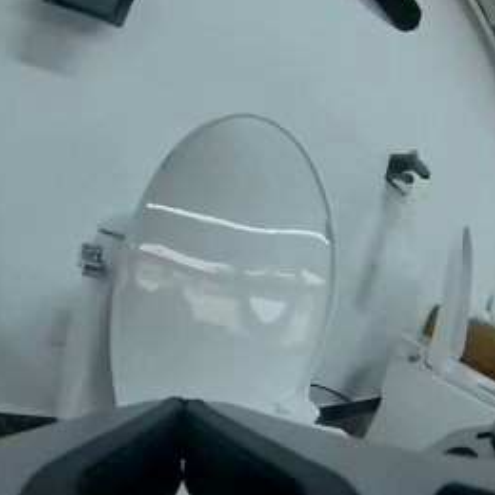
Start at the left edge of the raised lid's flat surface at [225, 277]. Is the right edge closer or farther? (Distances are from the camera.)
Farther
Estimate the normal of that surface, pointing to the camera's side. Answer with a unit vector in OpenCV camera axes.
[0.61, 0.00, -0.79]
